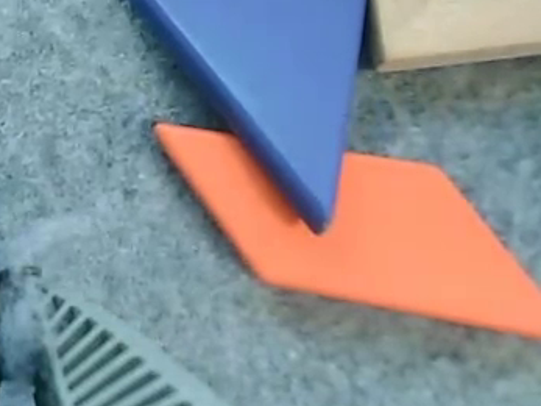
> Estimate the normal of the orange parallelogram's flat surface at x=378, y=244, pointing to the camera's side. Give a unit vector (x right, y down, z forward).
(0.08, -0.12, -0.99)
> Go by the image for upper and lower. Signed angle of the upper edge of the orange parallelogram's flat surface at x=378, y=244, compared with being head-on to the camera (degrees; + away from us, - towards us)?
4
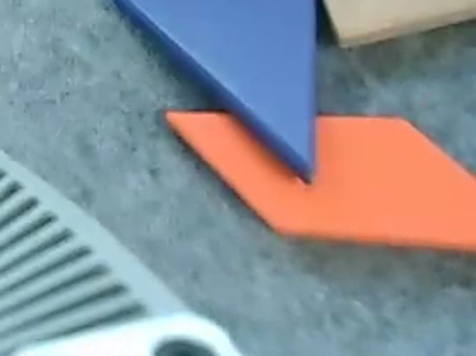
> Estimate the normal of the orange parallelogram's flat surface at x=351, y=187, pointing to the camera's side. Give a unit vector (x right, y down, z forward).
(-0.10, -0.14, -0.99)
